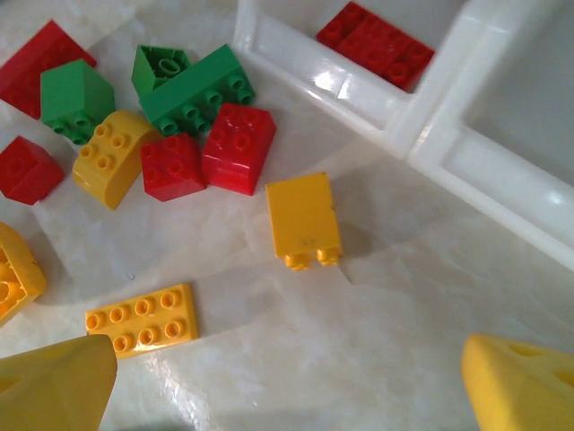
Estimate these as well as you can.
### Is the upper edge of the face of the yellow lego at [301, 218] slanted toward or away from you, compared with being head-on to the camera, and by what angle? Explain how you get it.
Normal (right, down, forward): x=-0.19, y=-0.25, z=-0.95
Result: 14 deg away from me

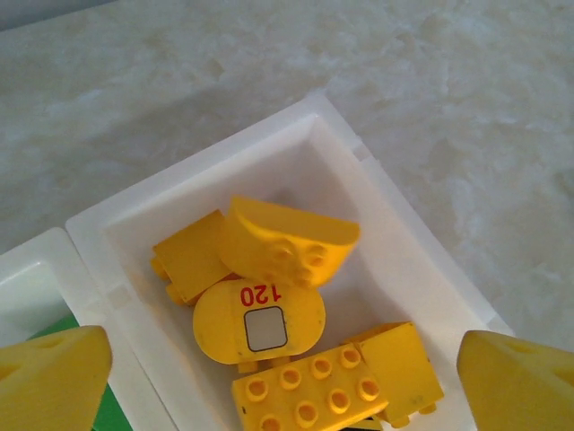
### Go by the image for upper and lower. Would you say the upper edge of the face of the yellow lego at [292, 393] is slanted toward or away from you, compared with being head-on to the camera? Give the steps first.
Normal (right, down, forward): x=0.14, y=-0.63, z=-0.77
Result: away from me

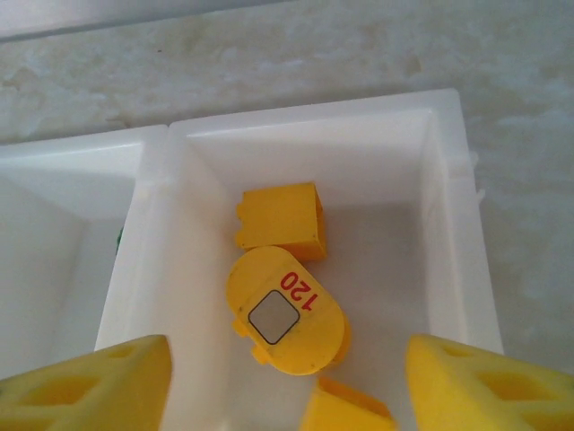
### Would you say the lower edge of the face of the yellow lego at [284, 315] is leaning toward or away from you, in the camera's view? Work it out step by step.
Normal (right, down, forward): x=-0.24, y=-0.40, z=-0.88
Result: toward me

